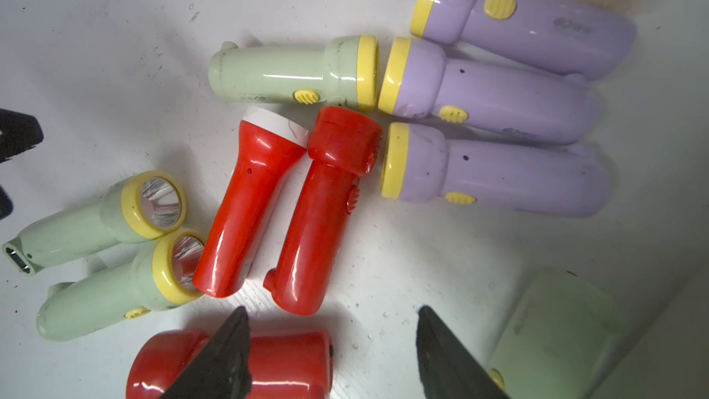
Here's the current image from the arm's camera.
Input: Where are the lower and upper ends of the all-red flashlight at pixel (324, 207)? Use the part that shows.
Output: (290, 312) and (354, 111)
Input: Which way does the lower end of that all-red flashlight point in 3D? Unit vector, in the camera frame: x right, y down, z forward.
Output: [-0.33, 0.94, 0.09]
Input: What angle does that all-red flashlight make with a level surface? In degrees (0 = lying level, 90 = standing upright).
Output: 5°
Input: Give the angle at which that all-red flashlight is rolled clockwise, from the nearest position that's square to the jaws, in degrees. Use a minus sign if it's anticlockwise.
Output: 20
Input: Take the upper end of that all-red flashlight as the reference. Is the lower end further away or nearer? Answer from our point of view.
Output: further away
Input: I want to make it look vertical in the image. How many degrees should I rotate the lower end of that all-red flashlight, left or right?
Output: turn it 18° right
